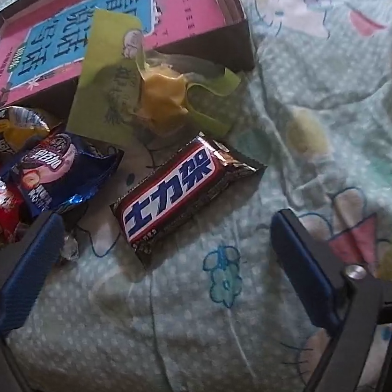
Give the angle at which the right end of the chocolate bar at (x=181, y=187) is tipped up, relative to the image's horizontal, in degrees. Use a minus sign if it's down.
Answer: 38
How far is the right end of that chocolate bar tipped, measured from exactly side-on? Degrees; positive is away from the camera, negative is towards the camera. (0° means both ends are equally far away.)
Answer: 1
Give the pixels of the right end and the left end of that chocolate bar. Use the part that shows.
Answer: (x=241, y=138) and (x=120, y=234)
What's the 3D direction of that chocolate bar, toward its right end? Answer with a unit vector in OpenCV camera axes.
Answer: [0.78, -0.63, 0.04]
